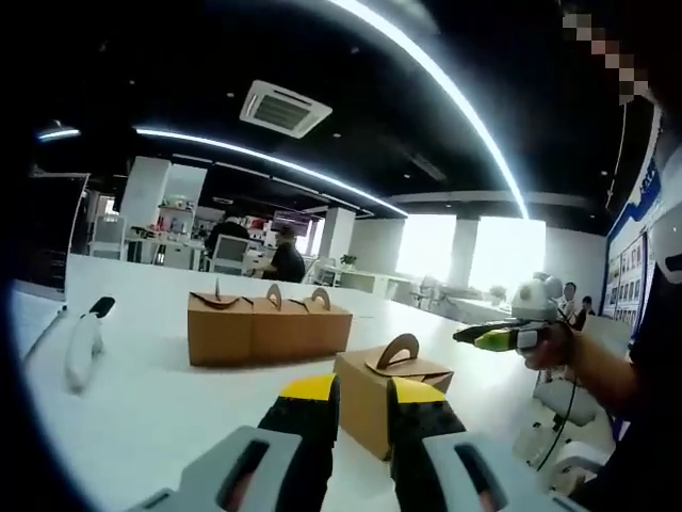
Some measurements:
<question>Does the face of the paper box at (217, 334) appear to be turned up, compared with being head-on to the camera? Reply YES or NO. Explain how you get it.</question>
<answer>Normal (right, down, forward): (0.61, 0.13, -0.78)
Result: NO</answer>
